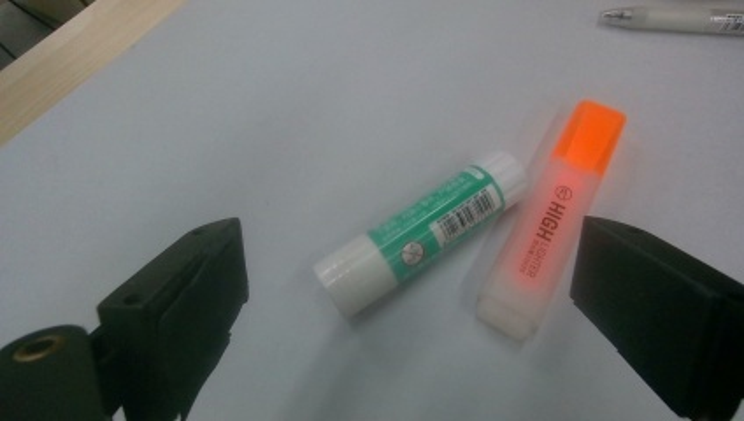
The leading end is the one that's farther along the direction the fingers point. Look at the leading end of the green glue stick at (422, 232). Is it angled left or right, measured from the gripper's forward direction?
right
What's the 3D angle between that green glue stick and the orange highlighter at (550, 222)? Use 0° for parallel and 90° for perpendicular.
23 deg
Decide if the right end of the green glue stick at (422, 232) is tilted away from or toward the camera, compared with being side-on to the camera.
away
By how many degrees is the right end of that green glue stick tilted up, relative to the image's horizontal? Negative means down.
34
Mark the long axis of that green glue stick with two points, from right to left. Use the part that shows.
(520, 165) and (329, 295)
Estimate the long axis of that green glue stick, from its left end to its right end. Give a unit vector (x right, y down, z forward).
(0.82, -0.53, 0.20)
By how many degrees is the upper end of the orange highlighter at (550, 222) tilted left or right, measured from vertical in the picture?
right by 26 deg
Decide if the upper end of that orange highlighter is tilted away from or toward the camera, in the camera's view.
away
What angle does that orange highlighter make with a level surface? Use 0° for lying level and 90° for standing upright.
0 deg
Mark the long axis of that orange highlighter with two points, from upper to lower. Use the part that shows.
(606, 105) and (498, 329)
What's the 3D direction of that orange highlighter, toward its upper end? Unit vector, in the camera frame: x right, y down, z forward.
(0.53, -0.78, 0.33)
